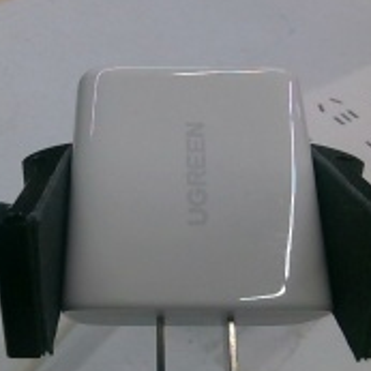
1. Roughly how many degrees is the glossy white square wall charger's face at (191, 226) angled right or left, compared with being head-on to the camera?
3° right
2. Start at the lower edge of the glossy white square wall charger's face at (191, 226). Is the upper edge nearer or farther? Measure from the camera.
farther
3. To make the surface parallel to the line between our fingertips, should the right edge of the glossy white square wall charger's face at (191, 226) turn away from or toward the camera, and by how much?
turn it 2° away from the camera
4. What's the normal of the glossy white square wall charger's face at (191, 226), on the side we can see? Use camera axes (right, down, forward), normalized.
[0.04, -0.32, -0.95]
